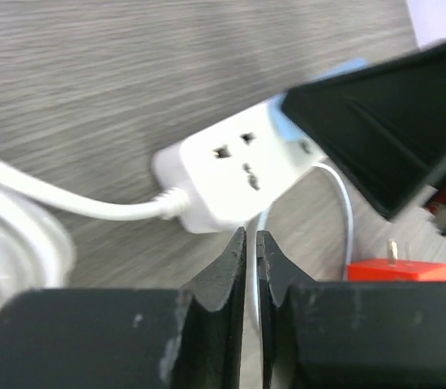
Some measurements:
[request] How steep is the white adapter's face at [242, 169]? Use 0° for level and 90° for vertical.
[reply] 2°
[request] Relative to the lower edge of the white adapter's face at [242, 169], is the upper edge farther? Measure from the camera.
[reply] yes
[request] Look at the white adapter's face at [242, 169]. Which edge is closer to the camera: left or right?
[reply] left
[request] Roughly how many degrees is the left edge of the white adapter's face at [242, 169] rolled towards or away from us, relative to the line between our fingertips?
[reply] towards by 40°
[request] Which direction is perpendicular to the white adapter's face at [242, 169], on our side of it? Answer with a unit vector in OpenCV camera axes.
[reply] (0.56, -0.13, -0.82)
